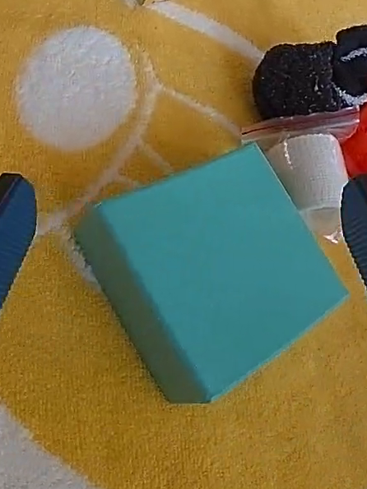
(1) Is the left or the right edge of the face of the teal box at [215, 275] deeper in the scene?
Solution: right
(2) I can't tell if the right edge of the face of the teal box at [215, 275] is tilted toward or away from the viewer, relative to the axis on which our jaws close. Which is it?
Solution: away
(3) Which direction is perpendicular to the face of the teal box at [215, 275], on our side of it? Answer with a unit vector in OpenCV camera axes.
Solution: x=0.41, y=-0.30, z=-0.86
